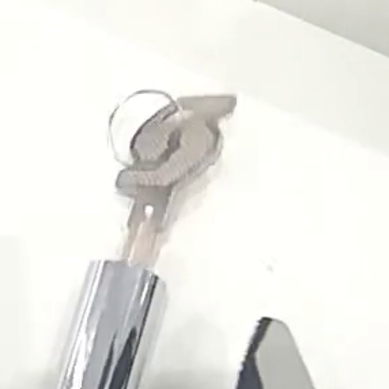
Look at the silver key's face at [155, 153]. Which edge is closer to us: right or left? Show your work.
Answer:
Normal (right, down, forward): (-0.11, -0.38, -0.92)
Result: right
